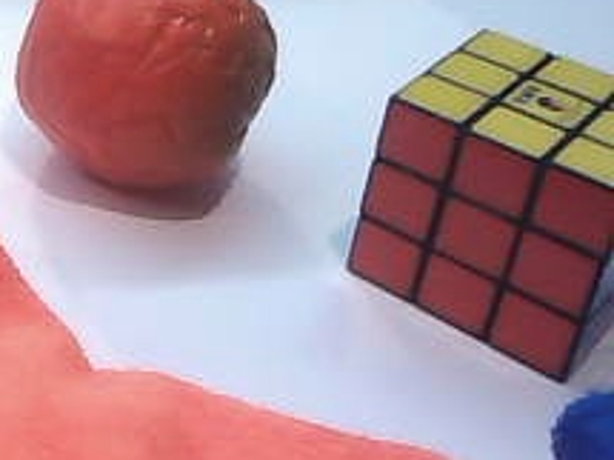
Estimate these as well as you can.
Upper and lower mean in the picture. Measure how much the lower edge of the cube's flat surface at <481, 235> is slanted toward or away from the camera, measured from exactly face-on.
Away from the camera by 27°
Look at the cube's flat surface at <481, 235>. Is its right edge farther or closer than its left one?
Closer
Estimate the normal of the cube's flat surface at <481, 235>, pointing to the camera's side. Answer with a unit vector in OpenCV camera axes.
(-0.49, 0.42, -0.77)
